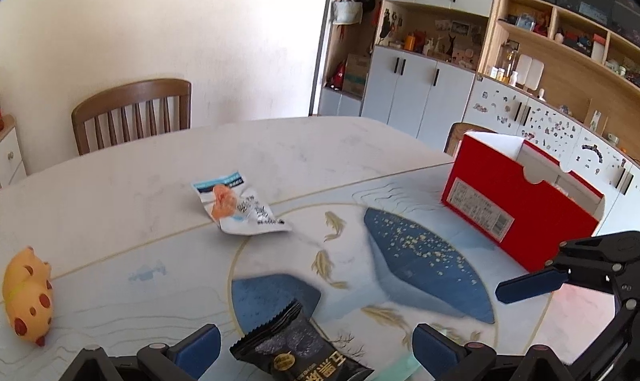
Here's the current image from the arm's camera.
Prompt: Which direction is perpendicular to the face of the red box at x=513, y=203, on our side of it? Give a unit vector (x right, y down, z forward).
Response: (-0.81, 0.17, -0.56)

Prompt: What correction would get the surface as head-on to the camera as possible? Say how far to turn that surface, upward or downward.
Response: Turn it upward by 9°.

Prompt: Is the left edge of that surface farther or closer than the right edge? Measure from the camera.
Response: Farther.

